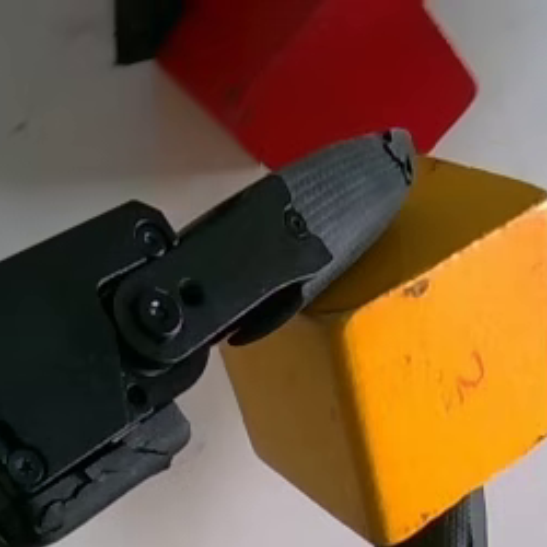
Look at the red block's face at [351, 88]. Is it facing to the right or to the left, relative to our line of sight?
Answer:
Right
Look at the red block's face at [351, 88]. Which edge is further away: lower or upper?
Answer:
Lower
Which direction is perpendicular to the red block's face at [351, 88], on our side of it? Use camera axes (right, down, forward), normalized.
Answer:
x=0.40, y=0.56, z=-0.73
